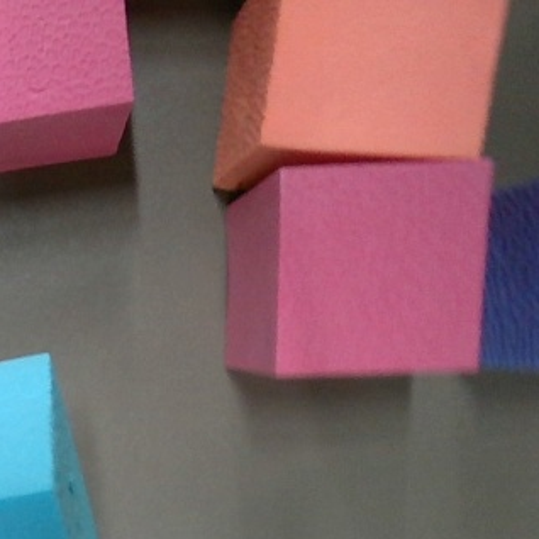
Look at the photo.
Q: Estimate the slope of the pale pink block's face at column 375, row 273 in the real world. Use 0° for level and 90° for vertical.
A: 1°
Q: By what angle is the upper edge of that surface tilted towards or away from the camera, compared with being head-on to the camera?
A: Away from the camera by 4°
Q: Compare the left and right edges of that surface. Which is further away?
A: The right edge
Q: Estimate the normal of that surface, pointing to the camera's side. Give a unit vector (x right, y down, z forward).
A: [0.30, -0.08, -0.95]
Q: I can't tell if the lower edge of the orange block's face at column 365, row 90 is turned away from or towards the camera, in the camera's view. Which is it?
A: Towards the camera
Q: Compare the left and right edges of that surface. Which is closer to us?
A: The left edge
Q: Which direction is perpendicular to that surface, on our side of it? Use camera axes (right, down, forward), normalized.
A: [0.31, -0.07, -0.95]
